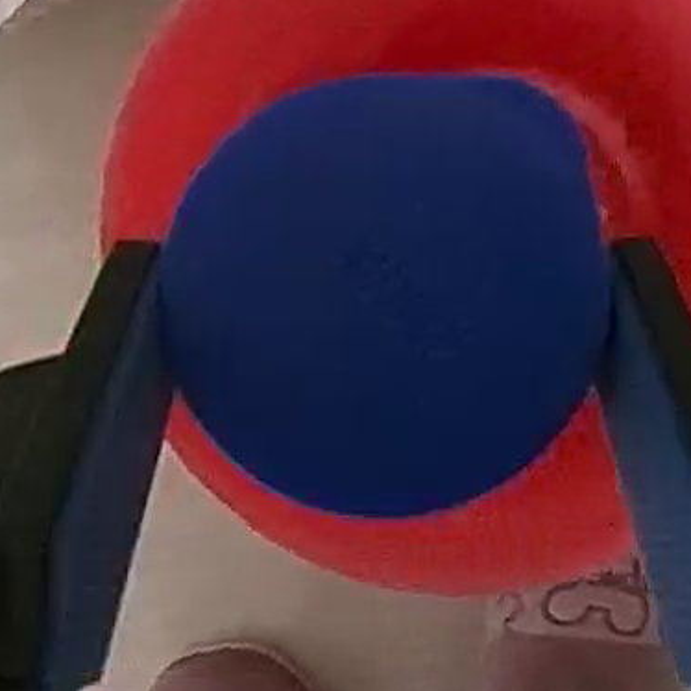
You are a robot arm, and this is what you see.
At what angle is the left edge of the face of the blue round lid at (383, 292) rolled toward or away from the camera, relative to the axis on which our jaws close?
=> 4° away
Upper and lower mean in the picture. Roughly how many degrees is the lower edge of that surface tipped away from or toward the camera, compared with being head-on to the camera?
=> 1° away
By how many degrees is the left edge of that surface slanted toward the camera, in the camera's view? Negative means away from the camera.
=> -4
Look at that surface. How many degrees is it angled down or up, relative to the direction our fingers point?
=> 30° up
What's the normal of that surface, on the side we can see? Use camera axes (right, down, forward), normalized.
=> x=-0.10, y=0.06, z=-0.99
